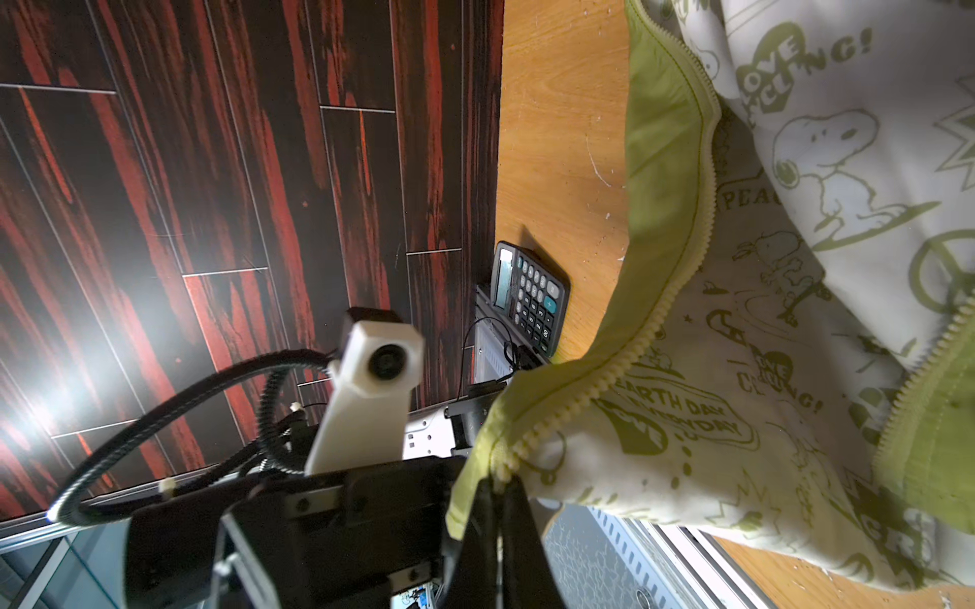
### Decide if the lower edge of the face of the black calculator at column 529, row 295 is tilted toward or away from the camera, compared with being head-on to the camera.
Away.

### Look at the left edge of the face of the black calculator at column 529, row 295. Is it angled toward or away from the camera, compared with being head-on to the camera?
Away.

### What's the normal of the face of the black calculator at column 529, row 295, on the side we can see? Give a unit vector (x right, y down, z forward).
x=-0.85, y=0.23, z=-0.48

